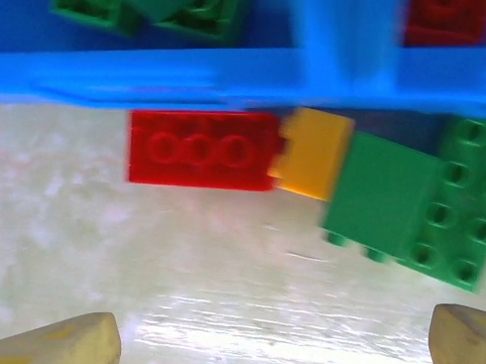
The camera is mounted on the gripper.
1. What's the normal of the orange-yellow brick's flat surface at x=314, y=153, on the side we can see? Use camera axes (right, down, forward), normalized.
(-0.28, 0.04, -0.96)
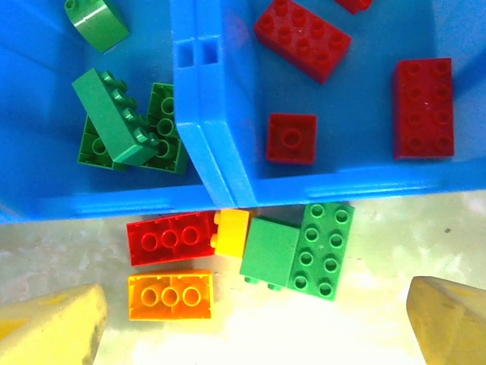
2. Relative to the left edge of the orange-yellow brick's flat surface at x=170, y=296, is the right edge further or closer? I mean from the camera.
closer
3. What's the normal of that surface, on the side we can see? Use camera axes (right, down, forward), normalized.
(-0.21, -0.10, -0.97)
